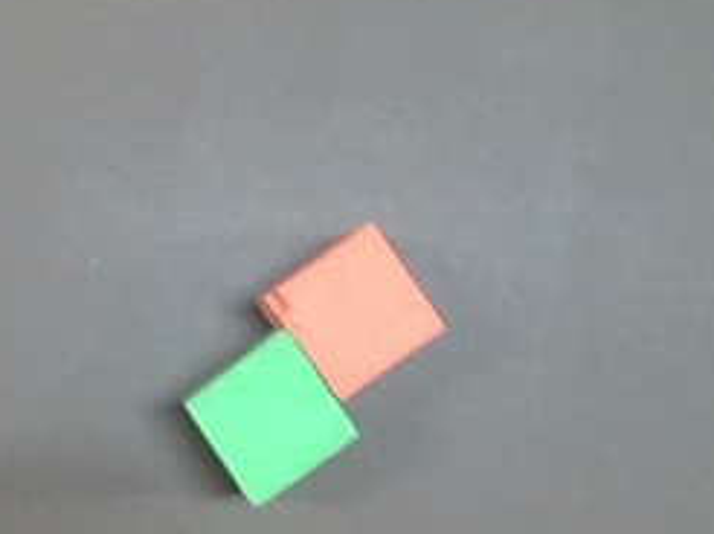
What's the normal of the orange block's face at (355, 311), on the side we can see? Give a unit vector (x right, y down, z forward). [0.19, -0.08, -0.98]
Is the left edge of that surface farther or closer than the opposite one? Closer
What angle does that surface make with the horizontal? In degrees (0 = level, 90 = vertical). 1 degree
